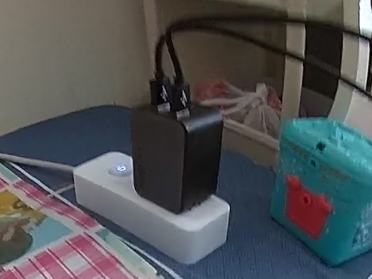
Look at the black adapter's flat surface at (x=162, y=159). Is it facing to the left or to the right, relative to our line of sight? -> left
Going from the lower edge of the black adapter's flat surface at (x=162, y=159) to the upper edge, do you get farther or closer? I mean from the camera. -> closer
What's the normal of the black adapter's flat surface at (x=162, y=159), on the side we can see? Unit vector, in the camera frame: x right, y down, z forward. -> x=-0.56, y=0.29, z=-0.78
